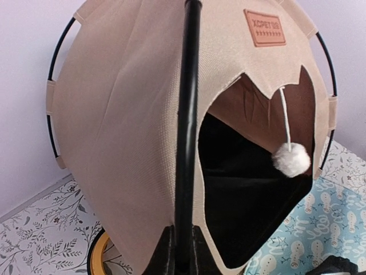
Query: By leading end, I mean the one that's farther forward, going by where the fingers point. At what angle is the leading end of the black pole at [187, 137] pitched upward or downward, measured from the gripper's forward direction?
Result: up by 64 degrees
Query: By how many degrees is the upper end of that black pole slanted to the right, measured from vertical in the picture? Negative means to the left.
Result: 2
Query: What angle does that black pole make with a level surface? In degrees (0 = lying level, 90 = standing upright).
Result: 48 degrees
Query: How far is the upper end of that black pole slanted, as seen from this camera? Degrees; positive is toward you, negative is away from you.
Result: 0
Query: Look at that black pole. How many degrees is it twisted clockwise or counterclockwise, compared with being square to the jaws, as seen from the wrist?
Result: CW by 3 degrees
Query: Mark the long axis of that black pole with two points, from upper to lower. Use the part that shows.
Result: [192, 0] and [180, 274]
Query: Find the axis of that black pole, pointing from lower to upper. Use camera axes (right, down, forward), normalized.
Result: [0.04, -1.00, 0.00]
